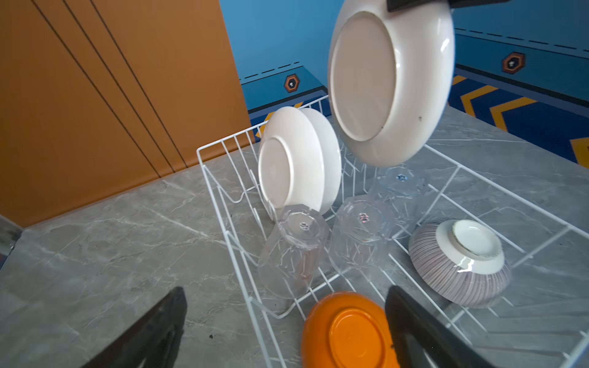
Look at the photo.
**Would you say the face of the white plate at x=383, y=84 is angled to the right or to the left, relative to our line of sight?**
left

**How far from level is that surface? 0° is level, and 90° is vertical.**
82°

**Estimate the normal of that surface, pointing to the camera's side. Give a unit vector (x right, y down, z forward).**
(-0.92, 0.23, -0.30)

